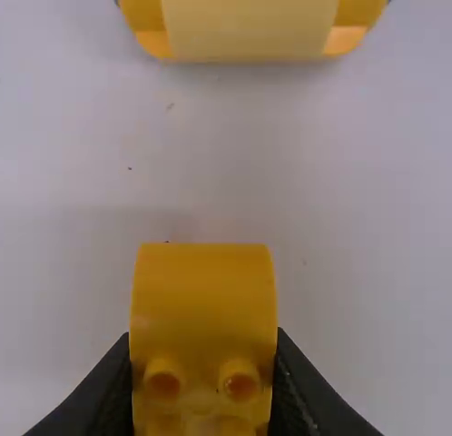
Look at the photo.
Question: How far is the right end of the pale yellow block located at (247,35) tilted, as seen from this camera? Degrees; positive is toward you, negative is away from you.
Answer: -3

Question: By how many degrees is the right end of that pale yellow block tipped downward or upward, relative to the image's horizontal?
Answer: 2° up

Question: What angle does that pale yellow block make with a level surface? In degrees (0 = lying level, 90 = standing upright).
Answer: 3°

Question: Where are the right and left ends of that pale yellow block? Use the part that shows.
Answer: (334,32) and (164,39)

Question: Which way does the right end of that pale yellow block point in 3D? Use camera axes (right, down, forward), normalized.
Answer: x=1.00, y=0.00, z=0.00

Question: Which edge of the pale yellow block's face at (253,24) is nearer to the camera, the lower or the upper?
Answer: Upper

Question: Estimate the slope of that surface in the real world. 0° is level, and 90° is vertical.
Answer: 58°

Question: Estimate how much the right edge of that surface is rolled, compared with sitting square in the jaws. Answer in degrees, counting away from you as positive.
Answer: -1

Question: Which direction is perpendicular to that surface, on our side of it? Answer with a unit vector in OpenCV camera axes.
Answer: x=0.01, y=0.97, z=-0.26

